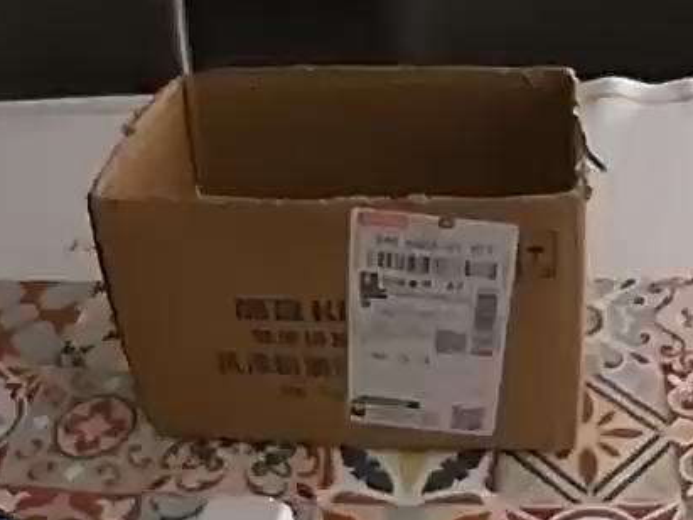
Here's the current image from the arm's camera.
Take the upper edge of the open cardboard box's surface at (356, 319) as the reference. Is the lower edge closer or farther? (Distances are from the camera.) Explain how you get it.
Normal (right, down, forward): (-0.19, 0.56, -0.81)
Result: Farther

